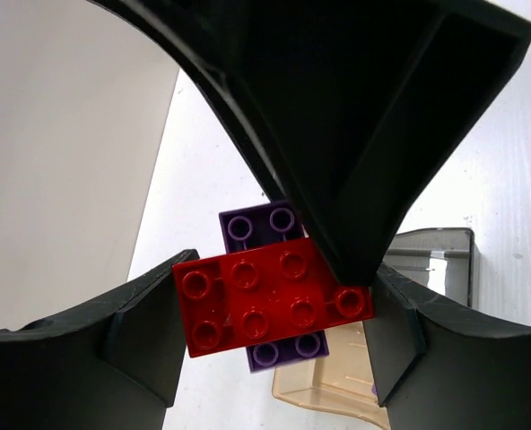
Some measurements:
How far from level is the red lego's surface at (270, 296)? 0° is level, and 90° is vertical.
40°
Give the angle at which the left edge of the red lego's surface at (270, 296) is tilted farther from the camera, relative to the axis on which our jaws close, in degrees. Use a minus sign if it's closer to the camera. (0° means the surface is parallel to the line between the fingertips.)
-3
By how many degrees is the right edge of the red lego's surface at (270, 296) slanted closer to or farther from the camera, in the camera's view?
0°
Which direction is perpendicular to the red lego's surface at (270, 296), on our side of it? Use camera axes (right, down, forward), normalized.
[-0.02, -0.06, -1.00]
